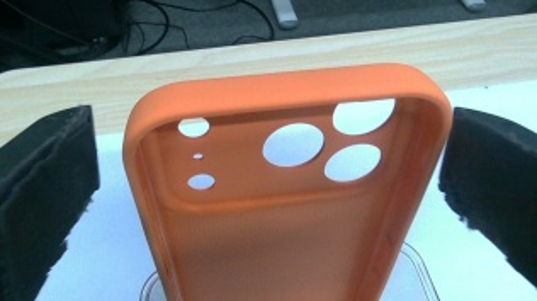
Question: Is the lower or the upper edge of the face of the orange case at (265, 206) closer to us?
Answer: upper

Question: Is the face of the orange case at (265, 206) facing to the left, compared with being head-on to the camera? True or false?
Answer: false

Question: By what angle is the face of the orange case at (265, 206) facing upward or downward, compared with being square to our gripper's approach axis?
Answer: down by 15 degrees

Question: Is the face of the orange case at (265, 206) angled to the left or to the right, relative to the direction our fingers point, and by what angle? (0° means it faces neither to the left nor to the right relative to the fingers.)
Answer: right by 6 degrees

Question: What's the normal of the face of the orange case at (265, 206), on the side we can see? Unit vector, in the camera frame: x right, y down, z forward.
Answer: (0.16, 0.65, -0.74)

